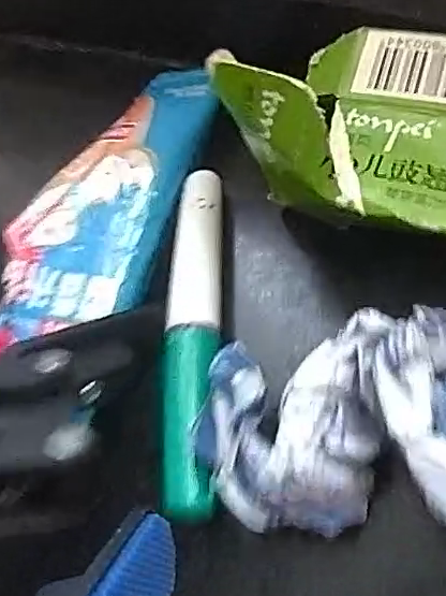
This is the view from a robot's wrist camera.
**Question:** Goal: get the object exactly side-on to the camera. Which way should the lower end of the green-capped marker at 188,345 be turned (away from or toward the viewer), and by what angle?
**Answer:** Turn it away from the viewer by 25°.

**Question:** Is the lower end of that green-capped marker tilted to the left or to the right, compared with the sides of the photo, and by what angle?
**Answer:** Left by 5°.

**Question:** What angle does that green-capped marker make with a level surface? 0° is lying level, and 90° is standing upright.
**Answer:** 0°.

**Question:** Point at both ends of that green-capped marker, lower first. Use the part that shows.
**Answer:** 178,522 and 209,170

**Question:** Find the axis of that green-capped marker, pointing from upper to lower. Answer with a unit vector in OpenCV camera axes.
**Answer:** (-0.07, 0.88, -0.46)

